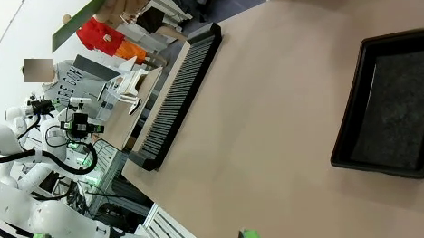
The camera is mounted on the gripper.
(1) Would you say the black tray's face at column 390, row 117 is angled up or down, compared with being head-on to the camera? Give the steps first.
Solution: Normal (right, down, forward): x=-0.77, y=-0.47, z=-0.42
Result: up
